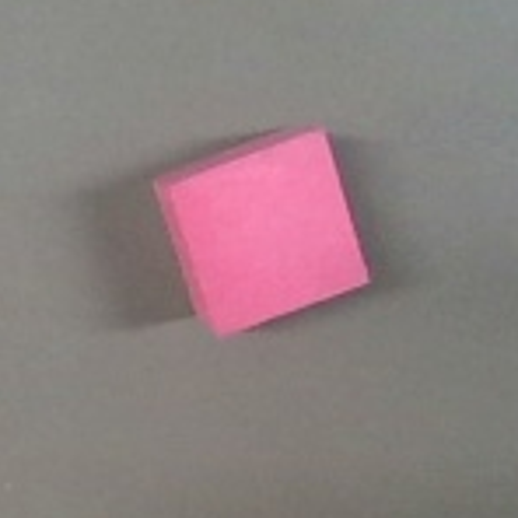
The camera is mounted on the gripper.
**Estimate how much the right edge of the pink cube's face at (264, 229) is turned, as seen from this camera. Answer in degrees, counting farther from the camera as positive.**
8

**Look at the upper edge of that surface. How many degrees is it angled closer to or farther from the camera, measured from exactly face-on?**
Closer to the camera by 4°

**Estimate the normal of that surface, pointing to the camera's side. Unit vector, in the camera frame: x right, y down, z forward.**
[0.13, 0.09, -0.99]

